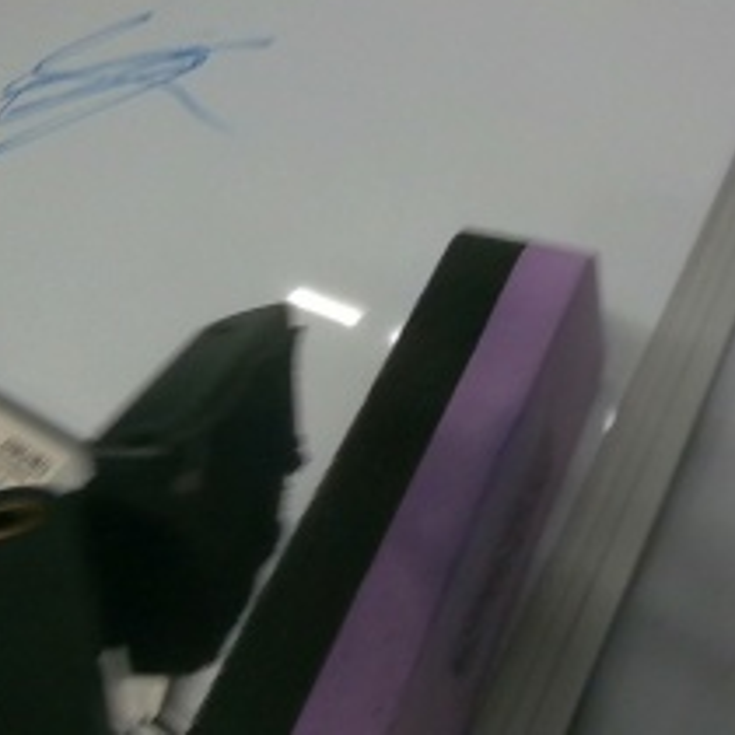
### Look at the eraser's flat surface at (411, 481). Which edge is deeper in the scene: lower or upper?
upper

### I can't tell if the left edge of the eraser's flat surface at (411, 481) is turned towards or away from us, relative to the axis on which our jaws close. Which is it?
away

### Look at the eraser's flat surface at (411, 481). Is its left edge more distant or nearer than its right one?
more distant

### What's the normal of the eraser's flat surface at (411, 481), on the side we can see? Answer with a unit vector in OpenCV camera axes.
[-0.24, -0.48, -0.84]

